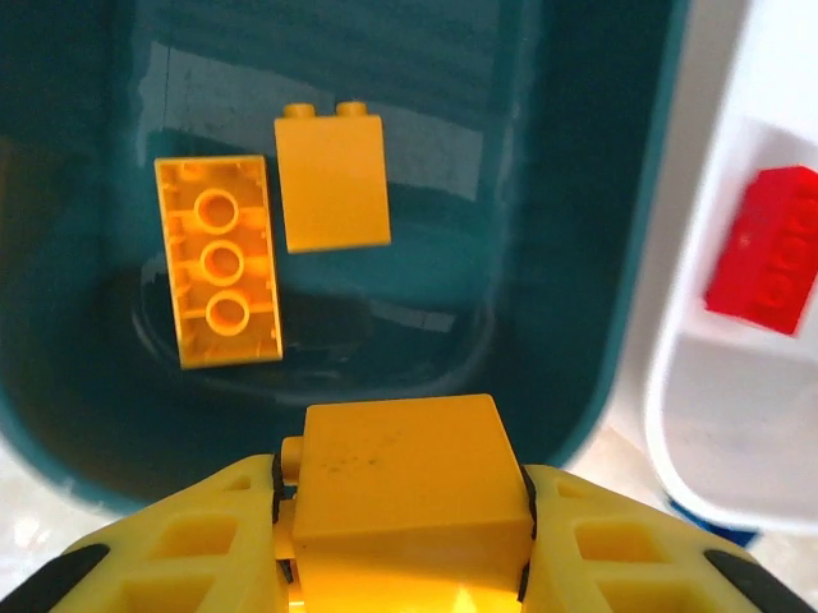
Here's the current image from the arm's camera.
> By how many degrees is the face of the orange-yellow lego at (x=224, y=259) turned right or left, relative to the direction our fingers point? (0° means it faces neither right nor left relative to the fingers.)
Right by 12 degrees
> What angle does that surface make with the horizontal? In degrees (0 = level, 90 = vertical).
1 degree
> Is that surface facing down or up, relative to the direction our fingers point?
Up
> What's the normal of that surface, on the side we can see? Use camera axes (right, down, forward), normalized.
(0.20, 0.14, -0.97)
